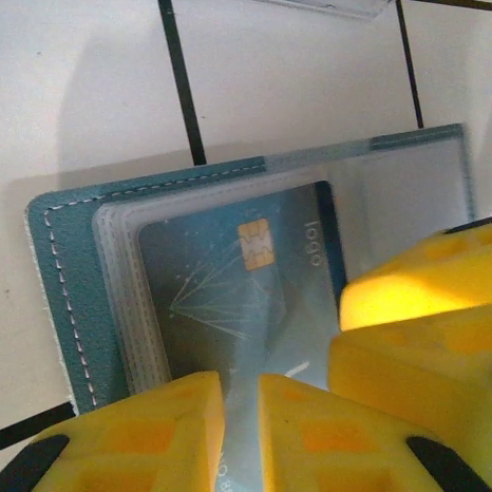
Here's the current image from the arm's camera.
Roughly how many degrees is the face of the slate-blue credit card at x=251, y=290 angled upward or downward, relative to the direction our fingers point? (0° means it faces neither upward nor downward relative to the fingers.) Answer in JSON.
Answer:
{"direction": "up", "degrees": 29}
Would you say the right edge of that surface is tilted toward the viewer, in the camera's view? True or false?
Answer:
False.
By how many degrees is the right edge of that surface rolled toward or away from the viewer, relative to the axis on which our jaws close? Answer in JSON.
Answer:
{"direction": "away", "degrees": 29}
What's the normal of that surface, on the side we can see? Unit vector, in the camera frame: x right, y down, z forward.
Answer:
(0.52, -0.03, -0.85)
